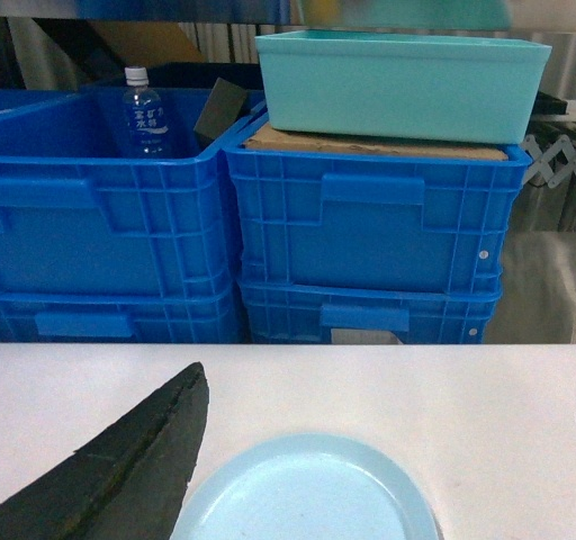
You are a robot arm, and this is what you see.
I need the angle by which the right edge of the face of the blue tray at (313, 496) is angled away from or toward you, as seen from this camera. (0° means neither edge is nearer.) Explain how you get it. Normal (right, down, forward): [-0.04, -0.89, -0.46]
Result: Toward me by 2°.
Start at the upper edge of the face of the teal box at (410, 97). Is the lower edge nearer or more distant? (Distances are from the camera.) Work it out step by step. Normal (right, down, forward): [-0.25, 0.53, -0.81]
Result: More distant.
